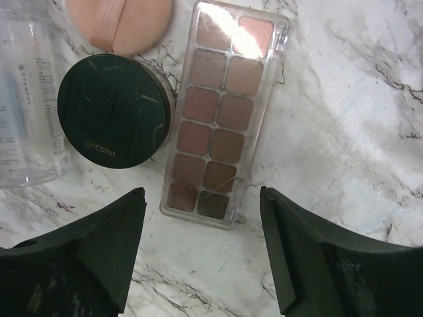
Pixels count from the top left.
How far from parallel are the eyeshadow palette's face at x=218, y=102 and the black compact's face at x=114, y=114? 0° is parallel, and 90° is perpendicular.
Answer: 2°
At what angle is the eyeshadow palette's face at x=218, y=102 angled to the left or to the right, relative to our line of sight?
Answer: 5° left
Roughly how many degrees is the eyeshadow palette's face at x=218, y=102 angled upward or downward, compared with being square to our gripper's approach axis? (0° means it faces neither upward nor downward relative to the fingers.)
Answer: 35° up
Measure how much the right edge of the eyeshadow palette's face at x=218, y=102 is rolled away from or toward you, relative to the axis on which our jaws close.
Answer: 5° toward
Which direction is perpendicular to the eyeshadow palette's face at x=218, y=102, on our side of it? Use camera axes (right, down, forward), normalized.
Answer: [-0.11, 0.25, -0.96]
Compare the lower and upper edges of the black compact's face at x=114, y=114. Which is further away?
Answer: lower
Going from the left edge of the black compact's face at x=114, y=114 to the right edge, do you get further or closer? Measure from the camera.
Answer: closer
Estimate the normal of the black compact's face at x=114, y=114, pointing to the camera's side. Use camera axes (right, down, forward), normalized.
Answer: [-0.11, 0.29, -0.95]
